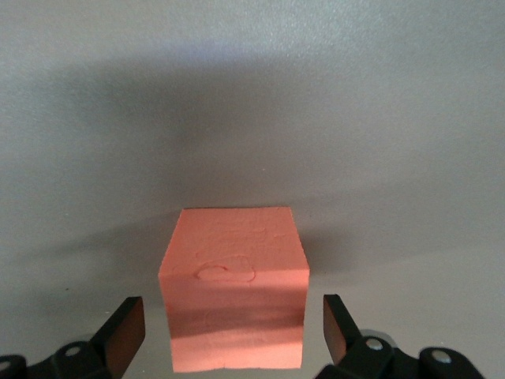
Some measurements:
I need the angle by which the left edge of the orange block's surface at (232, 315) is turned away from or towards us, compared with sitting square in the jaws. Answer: 0°
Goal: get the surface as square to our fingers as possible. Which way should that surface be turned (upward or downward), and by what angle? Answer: turn it up by 15°
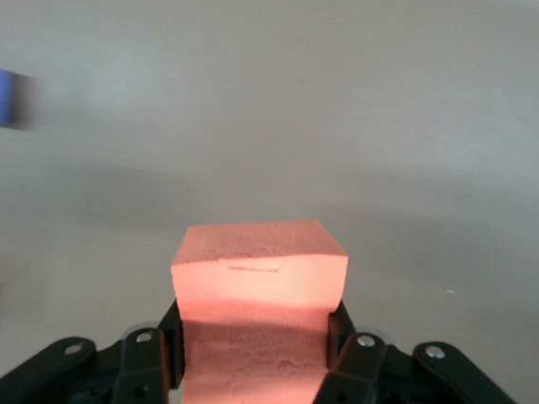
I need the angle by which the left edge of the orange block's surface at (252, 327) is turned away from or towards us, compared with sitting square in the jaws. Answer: towards by 6°
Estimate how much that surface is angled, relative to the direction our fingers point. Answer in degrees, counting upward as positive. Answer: -5
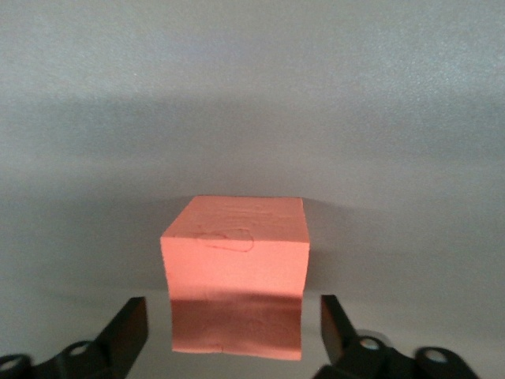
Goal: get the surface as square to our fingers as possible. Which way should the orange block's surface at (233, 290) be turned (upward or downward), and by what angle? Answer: turn it up by 8°
